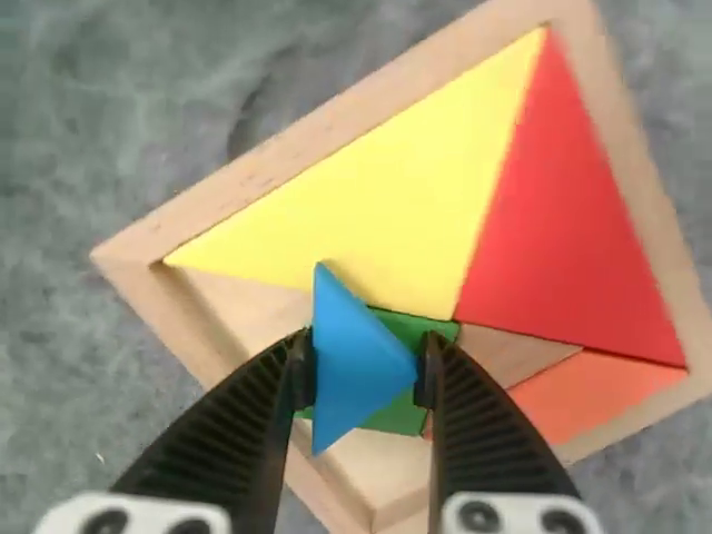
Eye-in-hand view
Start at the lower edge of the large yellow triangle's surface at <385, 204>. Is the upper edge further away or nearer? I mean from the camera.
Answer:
nearer
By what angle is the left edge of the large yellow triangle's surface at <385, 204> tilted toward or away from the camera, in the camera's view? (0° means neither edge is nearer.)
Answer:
9 degrees toward
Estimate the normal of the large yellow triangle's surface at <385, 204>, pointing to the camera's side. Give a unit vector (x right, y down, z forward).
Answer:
[0.10, 0.36, -0.93]
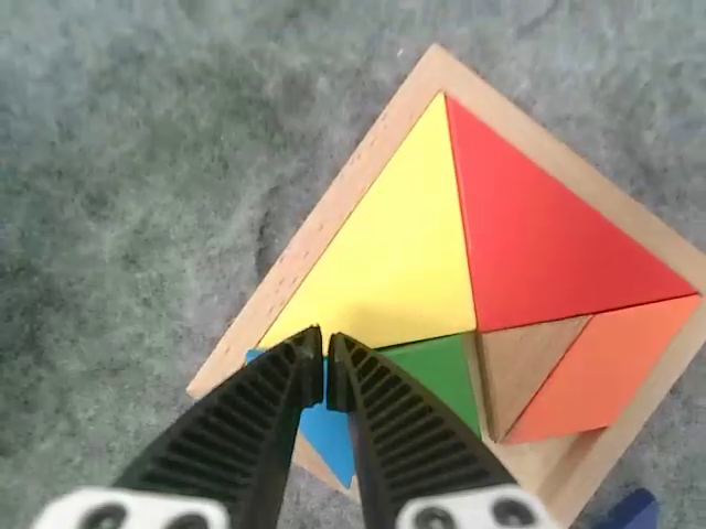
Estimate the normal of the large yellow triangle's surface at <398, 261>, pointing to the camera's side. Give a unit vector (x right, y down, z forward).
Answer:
[0.06, 0.09, -0.99]
